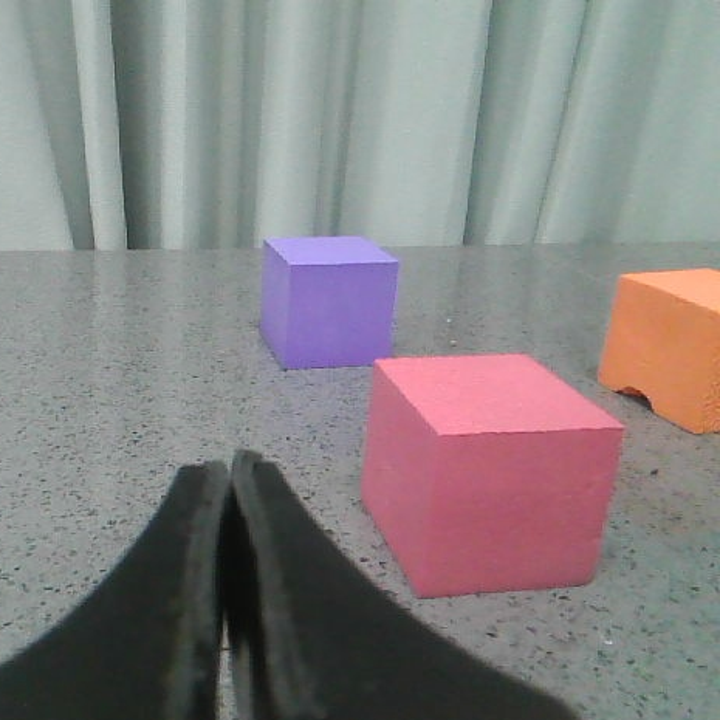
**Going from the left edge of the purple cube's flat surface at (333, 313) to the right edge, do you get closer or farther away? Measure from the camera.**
farther away

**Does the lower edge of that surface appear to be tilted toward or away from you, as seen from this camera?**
away

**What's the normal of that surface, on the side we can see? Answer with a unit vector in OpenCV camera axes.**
(0.33, 0.38, -0.86)

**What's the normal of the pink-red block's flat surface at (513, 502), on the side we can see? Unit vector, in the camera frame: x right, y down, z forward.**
(0.28, 0.38, -0.88)

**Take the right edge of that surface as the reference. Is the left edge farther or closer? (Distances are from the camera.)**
closer

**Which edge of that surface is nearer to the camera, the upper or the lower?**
upper

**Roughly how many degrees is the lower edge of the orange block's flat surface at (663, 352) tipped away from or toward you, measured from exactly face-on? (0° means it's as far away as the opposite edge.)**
10° away

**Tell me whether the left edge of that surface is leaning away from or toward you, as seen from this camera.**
away

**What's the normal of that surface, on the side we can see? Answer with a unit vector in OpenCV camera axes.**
(-0.90, 0.12, -0.42)

